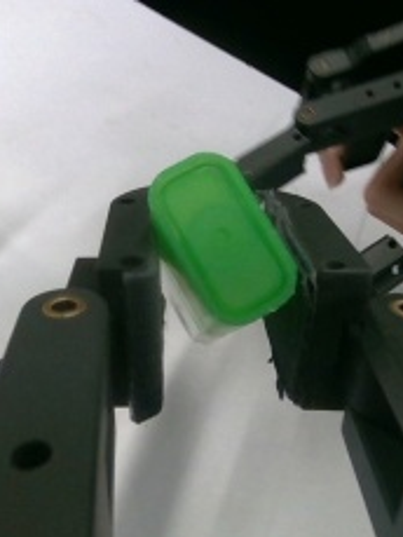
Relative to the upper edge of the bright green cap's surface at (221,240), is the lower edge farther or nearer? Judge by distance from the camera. nearer
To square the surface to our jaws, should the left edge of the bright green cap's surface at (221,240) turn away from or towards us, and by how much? turn it towards us by 5°
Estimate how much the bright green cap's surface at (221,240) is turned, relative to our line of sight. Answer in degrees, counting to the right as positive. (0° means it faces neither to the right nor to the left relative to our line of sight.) -1
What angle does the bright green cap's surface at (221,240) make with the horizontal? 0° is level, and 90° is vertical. 40°
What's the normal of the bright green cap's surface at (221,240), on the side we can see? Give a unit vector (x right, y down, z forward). [-0.05, -0.22, -0.98]
